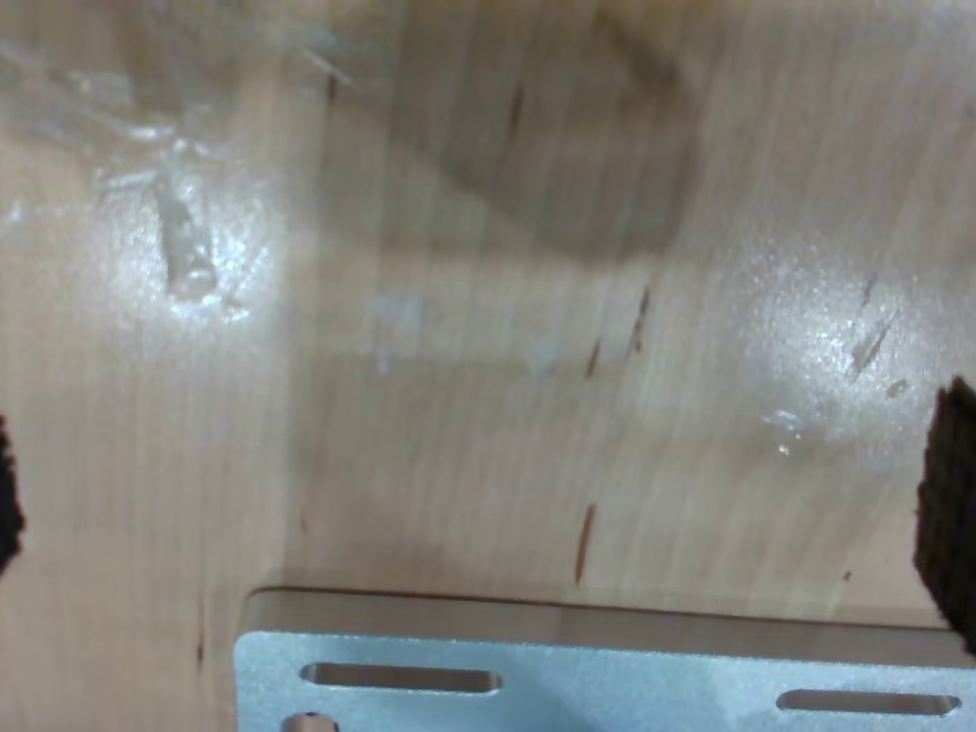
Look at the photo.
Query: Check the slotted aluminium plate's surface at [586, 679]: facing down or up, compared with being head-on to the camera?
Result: down
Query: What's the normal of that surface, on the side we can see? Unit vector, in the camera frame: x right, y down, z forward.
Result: x=0.03, y=0.56, z=-0.83
